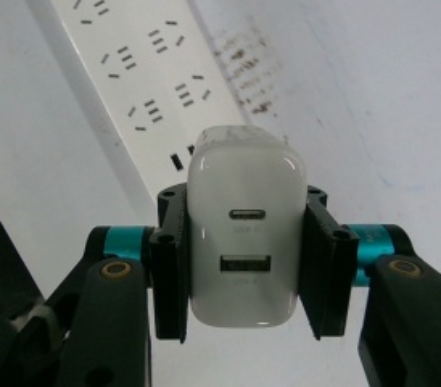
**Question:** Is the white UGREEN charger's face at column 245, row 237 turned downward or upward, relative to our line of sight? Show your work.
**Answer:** Normal (right, down, forward): (0.04, 0.26, -0.97)
Result: downward

